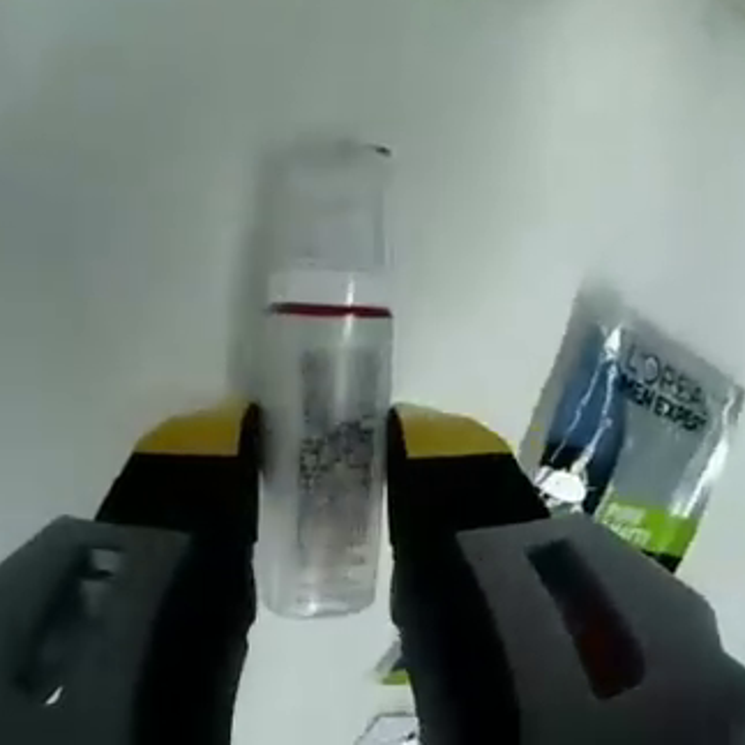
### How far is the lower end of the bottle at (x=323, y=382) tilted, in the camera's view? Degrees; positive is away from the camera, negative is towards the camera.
7

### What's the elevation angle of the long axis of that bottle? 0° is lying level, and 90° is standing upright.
2 deg

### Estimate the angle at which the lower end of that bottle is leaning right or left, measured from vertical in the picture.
left by 2 deg

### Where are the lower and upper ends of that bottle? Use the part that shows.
(x=316, y=617) and (x=329, y=141)

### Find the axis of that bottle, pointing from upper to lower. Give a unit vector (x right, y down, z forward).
x=-0.02, y=1.00, z=0.07

